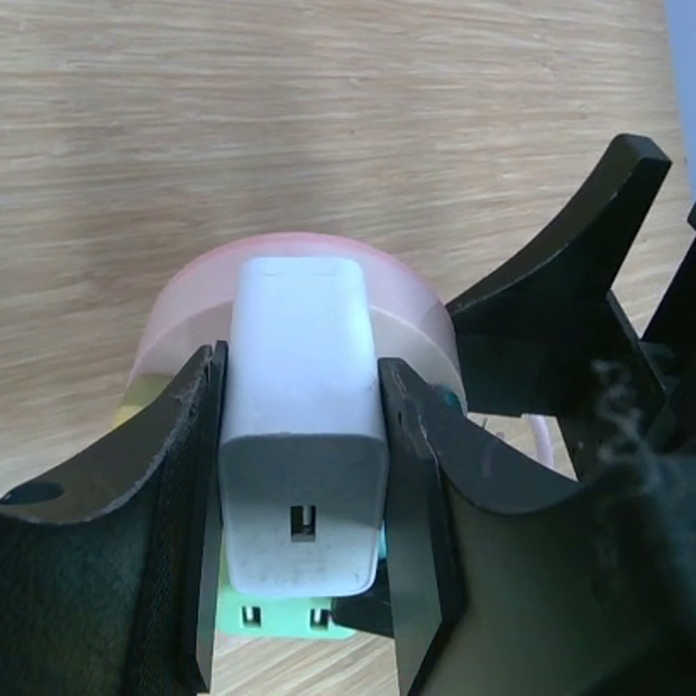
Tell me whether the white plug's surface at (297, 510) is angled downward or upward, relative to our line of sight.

down

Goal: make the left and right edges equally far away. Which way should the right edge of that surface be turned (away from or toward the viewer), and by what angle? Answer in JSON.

{"turn": "toward", "degrees": 2}

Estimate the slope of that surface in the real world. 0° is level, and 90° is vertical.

46 degrees

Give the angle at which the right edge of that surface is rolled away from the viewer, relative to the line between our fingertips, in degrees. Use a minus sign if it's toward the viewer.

2

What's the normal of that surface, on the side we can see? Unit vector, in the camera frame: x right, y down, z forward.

(0.08, 0.60, -0.79)

